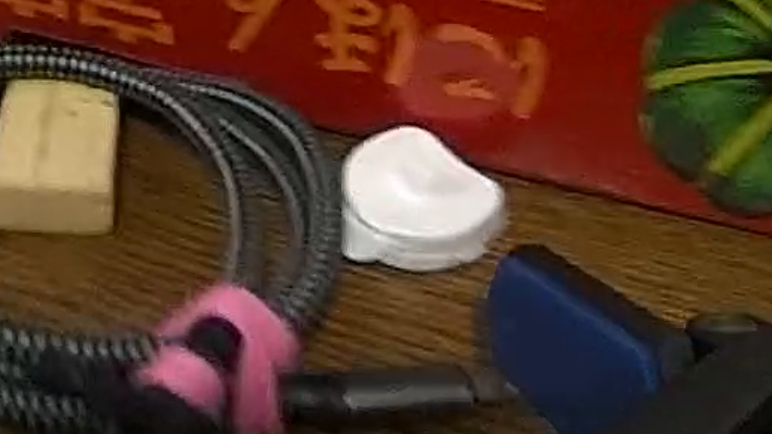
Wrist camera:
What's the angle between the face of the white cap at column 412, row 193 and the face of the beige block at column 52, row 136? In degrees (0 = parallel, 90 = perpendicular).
1°

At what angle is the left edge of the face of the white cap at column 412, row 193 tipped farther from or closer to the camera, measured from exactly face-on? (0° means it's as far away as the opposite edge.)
closer by 12°

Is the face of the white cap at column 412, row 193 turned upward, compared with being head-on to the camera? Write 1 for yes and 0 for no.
1

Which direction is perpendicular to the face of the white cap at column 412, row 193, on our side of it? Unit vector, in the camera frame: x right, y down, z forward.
(0.13, -0.67, -0.73)

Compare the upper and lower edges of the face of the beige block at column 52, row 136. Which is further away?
upper

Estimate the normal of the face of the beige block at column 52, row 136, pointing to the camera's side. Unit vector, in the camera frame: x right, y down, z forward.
(0.15, -0.66, -0.74)

